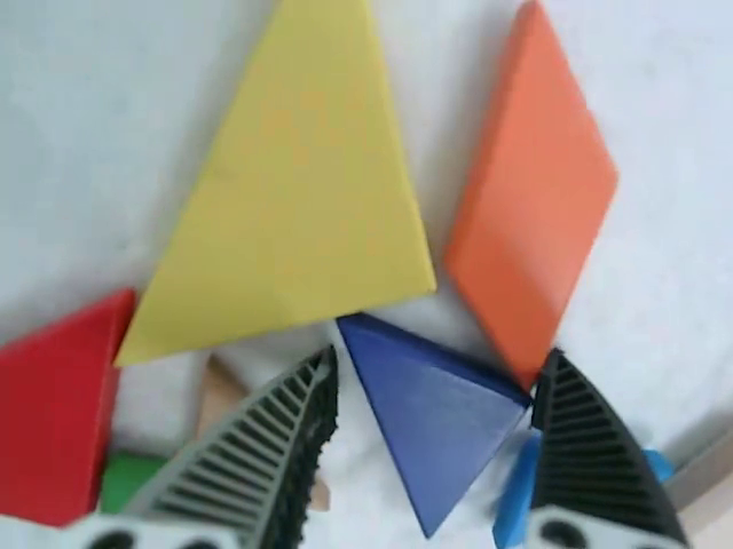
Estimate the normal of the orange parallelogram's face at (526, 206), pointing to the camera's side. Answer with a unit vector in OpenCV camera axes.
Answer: (0.24, 0.34, -0.91)
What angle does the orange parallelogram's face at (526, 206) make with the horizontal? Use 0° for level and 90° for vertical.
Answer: 13 degrees.
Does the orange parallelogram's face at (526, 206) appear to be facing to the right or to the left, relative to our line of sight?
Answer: Right.
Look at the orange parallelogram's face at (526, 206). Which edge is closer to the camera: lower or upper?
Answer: Upper.
